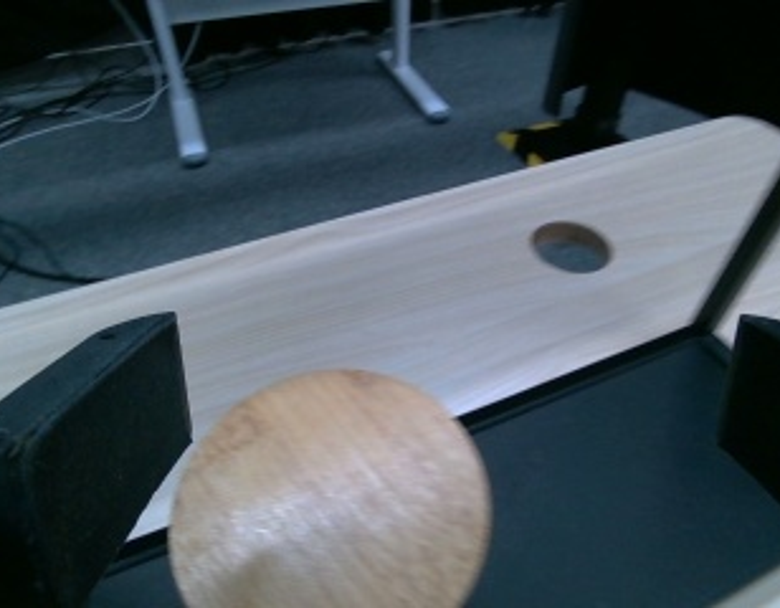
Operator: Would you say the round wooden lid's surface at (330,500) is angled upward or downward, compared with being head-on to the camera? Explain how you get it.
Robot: Normal (right, down, forward): x=0.00, y=-0.68, z=-0.73
Result: up
